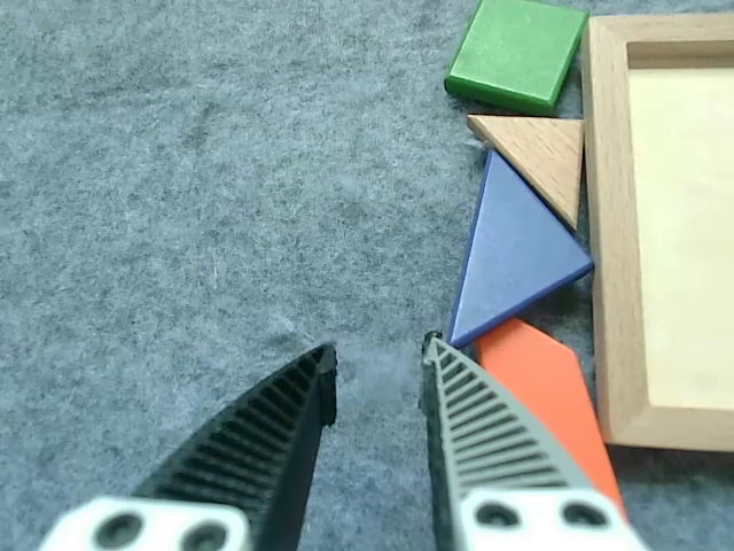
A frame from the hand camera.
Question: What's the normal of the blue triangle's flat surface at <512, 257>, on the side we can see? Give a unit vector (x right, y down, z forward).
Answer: (0.00, -0.40, -0.92)

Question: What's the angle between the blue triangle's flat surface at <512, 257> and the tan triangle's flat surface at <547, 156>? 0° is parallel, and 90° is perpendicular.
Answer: 14°.

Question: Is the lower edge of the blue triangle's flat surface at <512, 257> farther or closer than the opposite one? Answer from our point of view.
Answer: Closer.

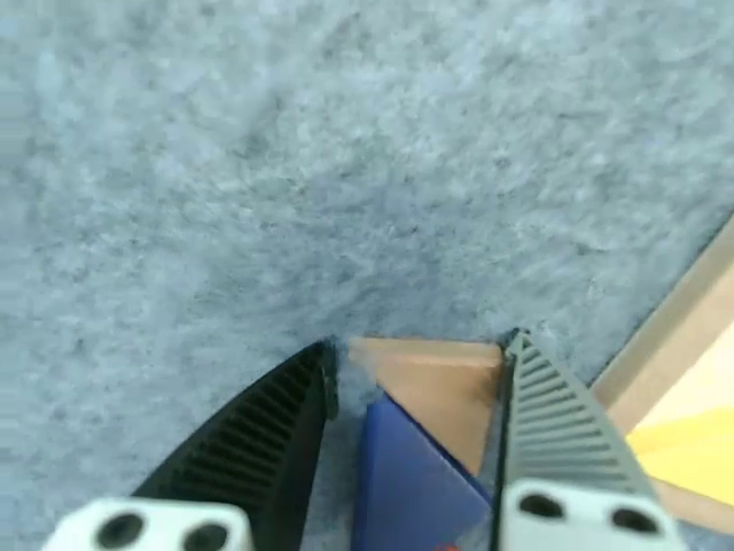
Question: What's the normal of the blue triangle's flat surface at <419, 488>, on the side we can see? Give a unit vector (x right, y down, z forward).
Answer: (0.07, 0.33, -0.94)

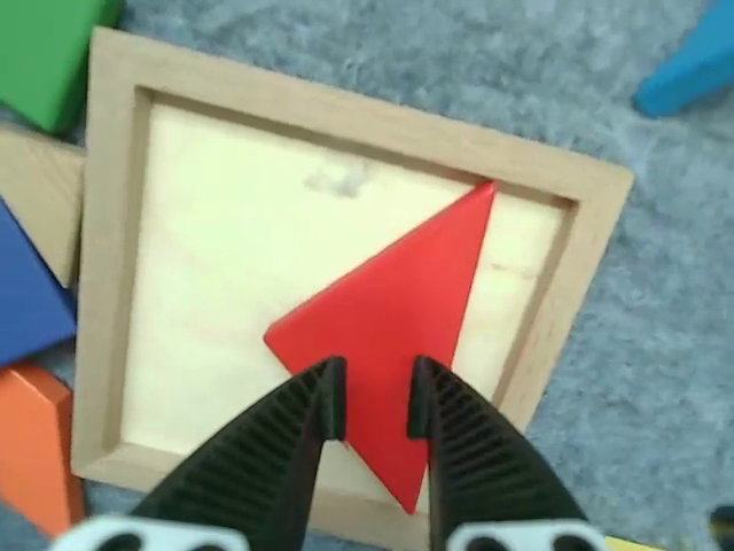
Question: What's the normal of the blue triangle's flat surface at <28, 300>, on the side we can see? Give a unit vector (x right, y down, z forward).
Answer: (0.15, 0.20, -0.97)

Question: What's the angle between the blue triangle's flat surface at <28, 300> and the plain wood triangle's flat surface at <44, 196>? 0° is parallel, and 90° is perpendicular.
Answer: 14°.

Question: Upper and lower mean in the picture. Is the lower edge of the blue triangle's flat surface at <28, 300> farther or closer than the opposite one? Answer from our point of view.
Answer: Farther.

